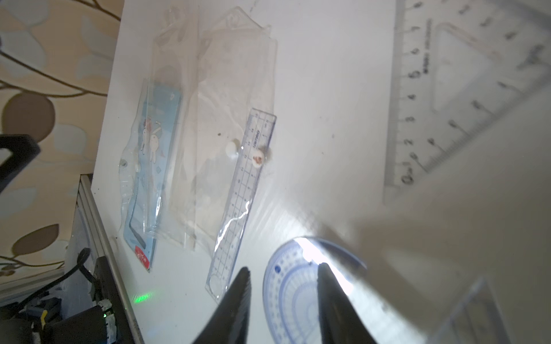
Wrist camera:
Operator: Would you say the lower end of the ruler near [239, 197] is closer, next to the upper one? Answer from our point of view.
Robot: nope
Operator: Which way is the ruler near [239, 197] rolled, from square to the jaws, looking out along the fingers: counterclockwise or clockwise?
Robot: clockwise
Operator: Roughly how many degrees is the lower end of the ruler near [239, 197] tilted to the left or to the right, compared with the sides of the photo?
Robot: to the left by 13 deg
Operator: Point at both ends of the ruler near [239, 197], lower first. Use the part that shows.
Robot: [214, 301] and [260, 110]
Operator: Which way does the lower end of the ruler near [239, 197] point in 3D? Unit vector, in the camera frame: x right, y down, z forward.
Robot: x=-0.27, y=0.94, z=0.20
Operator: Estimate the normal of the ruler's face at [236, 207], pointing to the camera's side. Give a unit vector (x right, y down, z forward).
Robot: x=-0.58, y=0.01, z=-0.81
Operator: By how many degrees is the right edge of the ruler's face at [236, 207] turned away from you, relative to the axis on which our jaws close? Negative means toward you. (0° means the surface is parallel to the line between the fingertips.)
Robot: -34
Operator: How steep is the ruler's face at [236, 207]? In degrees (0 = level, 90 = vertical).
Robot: 0 deg
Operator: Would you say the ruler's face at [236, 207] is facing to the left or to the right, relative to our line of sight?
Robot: to the left
